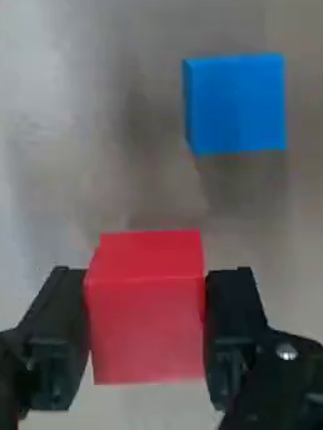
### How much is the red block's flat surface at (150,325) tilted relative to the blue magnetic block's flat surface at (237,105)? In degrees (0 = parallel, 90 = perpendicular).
4°

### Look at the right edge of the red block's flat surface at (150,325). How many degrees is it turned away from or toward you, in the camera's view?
toward me by 1°

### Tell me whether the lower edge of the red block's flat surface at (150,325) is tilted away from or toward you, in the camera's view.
away from me

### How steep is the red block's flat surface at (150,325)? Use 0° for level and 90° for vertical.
3°

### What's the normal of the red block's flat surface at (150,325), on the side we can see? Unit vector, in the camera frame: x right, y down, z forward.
(0.00, 0.34, -0.94)

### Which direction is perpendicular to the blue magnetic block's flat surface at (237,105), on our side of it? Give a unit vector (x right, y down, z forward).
(0.03, 0.28, -0.96)

